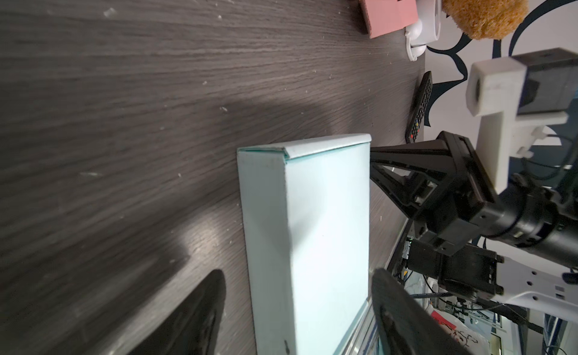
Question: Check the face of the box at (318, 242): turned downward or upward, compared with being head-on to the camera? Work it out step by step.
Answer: Normal (right, down, forward): x=0.72, y=0.10, z=-0.69
Result: Down.

